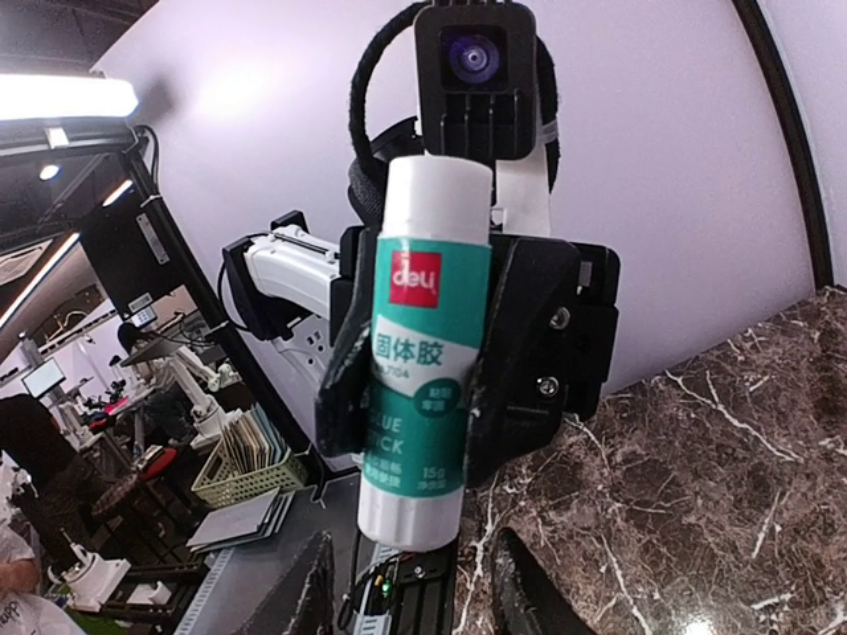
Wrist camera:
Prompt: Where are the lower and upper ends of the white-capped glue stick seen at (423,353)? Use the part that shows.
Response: (402,550) and (442,156)

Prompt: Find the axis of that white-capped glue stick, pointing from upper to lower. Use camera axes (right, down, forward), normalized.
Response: x=-0.10, y=0.99, z=0.08

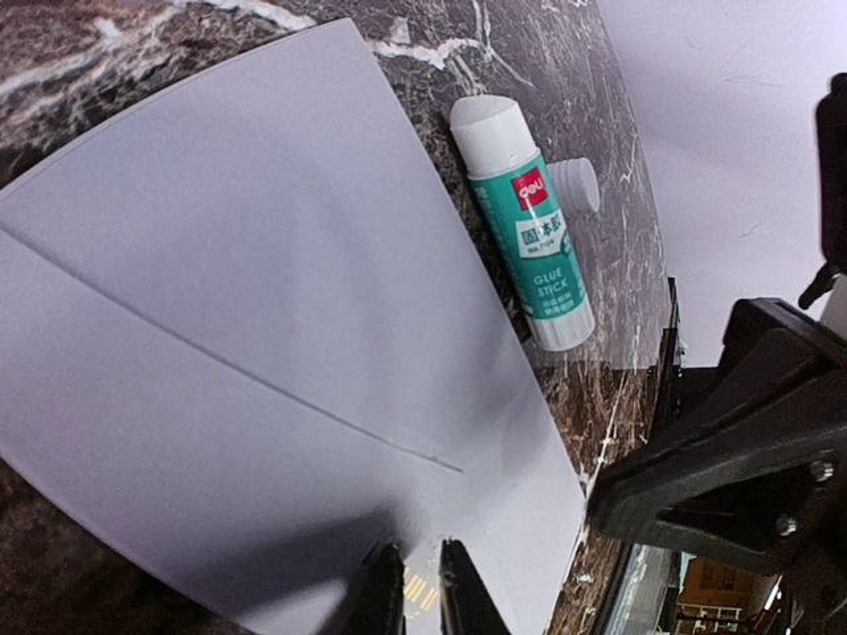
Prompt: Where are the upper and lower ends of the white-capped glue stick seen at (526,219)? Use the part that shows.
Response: (476,93) and (568,349)

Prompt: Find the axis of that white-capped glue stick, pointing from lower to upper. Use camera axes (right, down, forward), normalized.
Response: x=-0.40, y=-0.80, z=-0.46

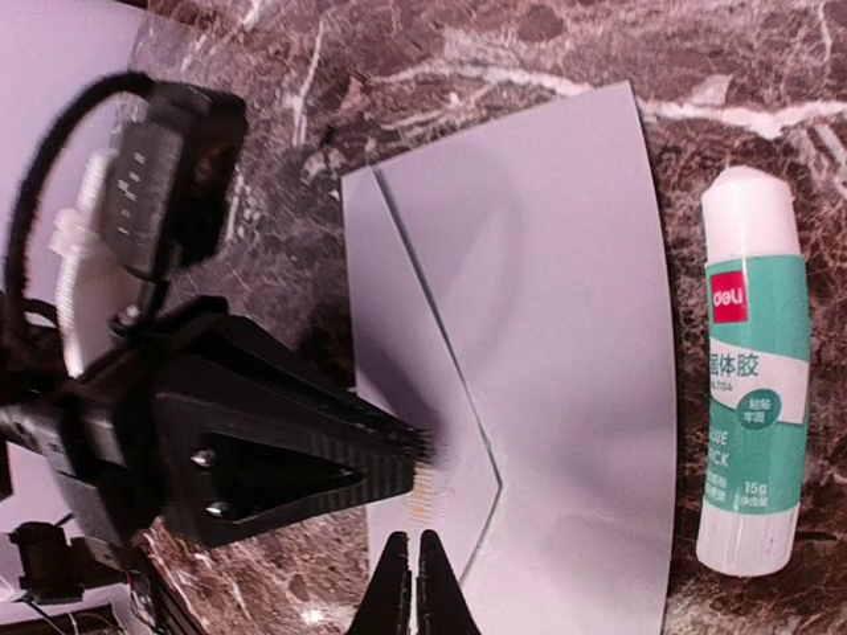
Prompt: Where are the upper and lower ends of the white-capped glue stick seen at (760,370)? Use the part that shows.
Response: (739,166) and (738,575)

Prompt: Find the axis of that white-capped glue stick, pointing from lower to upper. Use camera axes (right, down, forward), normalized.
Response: x=-0.02, y=-1.00, z=0.06

